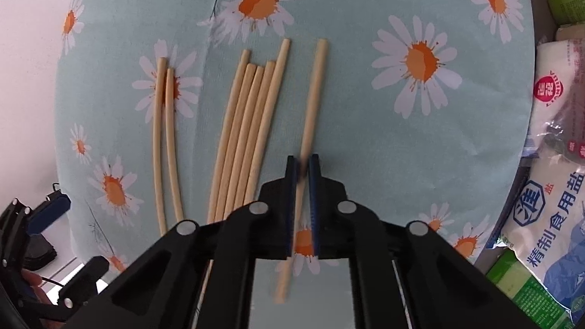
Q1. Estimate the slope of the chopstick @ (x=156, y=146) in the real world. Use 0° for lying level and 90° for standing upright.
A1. 1°

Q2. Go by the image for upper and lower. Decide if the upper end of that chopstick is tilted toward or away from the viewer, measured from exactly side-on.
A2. toward

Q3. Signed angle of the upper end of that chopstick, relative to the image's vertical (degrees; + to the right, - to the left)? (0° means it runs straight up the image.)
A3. 0

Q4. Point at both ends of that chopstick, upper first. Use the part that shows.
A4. (x=163, y=57) and (x=164, y=235)

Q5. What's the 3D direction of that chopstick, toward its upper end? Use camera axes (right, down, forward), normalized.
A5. x=0.13, y=-0.94, z=-0.32

